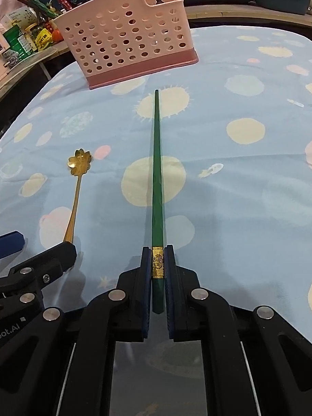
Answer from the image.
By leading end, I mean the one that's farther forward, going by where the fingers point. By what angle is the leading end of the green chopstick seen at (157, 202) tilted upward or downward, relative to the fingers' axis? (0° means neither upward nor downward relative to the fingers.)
upward by 38°
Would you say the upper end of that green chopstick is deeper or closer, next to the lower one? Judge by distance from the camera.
deeper
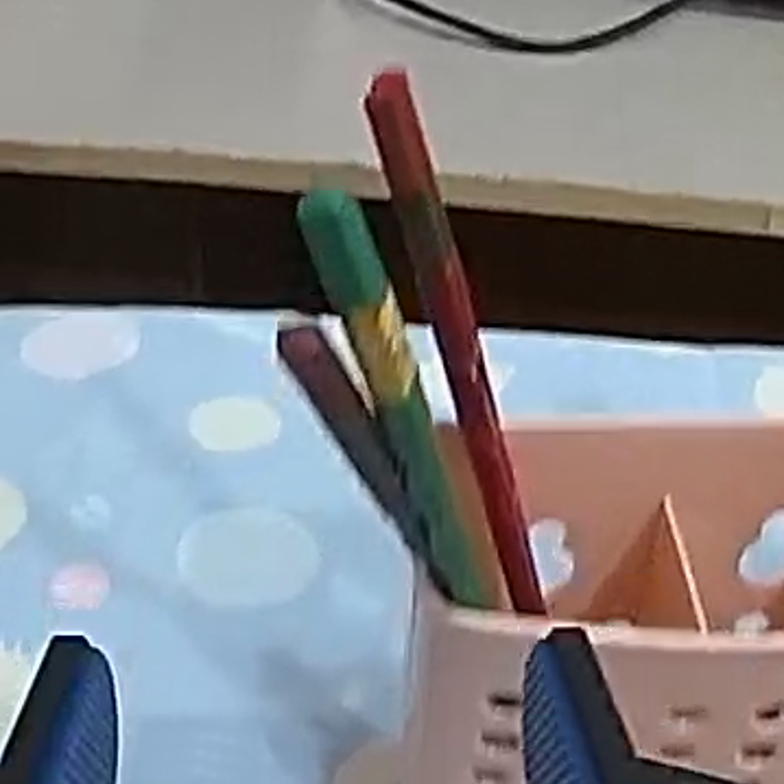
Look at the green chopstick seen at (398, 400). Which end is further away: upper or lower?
the lower end
